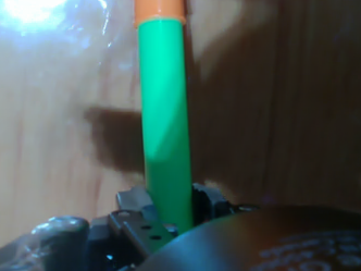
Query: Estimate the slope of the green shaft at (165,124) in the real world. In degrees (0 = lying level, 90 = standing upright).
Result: 21 degrees
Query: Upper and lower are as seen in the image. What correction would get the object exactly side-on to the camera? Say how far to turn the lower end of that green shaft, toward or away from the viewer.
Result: turn it 5 degrees away from the viewer
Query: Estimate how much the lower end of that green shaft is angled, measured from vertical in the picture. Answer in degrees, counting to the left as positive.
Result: -4
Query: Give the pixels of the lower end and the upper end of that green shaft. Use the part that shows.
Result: (173,233) and (158,19)
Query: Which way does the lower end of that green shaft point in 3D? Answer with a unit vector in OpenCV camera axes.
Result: (0.06, 1.00, -0.06)
